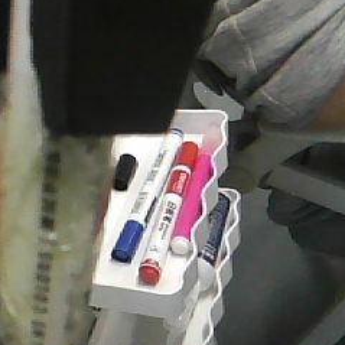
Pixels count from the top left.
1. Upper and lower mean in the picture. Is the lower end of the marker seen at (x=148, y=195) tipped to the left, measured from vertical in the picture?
yes
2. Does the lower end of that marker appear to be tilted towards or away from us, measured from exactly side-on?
towards
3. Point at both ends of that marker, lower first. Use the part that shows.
(x=119, y=261) and (x=178, y=128)
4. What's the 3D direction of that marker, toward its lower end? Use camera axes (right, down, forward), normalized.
x=-0.27, y=0.65, z=-0.71
